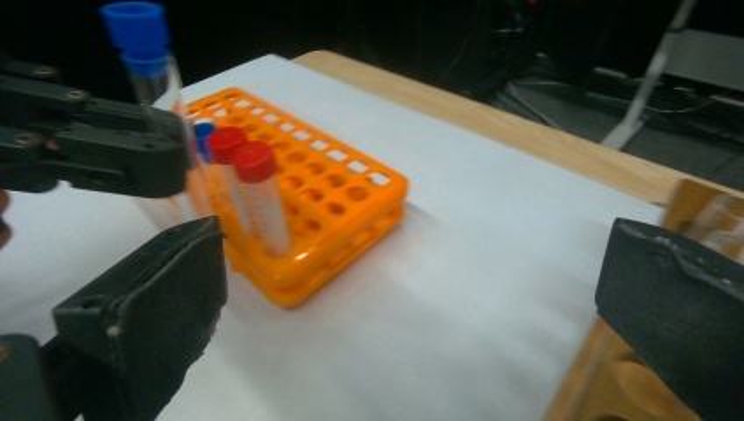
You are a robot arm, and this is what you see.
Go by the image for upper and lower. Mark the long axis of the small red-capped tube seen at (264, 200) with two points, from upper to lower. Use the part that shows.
(249, 142) and (278, 256)
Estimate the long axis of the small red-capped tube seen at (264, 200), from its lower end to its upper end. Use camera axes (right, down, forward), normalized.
x=0.02, y=-0.68, z=-0.73
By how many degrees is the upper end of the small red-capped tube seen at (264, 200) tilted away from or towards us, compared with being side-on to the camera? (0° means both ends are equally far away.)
Towards us by 45°
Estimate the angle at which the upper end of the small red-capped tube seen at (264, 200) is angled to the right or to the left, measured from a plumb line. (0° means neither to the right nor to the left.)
To the right by 2°
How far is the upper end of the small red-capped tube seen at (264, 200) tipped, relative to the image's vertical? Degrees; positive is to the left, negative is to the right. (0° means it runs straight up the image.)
15
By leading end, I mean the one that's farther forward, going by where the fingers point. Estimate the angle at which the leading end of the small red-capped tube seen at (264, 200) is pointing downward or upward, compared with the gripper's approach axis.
Downward by 61°
